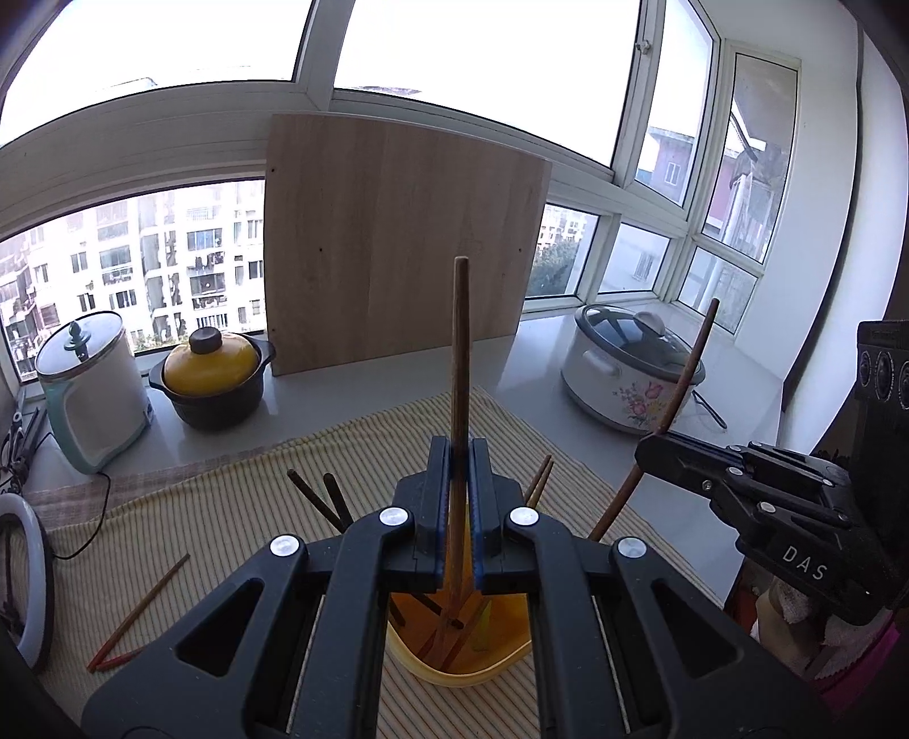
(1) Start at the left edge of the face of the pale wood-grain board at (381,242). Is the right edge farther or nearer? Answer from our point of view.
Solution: farther
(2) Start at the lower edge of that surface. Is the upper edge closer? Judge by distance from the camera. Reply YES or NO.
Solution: YES
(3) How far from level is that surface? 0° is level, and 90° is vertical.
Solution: 86 degrees
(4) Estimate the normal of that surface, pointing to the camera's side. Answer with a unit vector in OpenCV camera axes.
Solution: (0.56, 0.49, -0.67)
